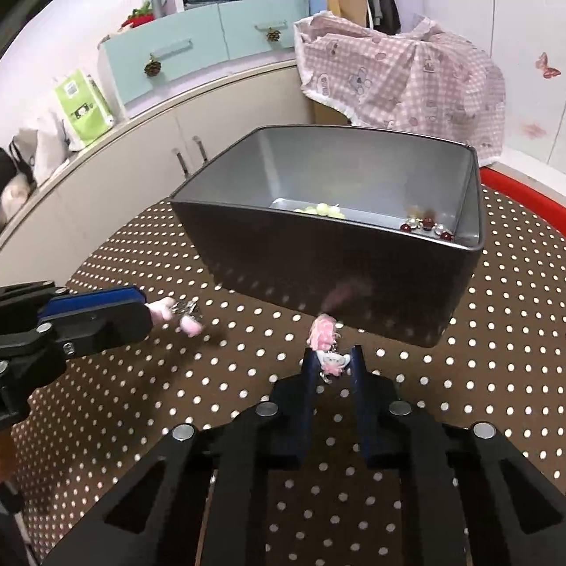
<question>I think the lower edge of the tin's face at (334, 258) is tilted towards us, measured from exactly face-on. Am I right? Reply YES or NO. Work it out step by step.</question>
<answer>Normal (right, down, forward): x=-0.45, y=0.75, z=-0.49
Result: NO</answer>
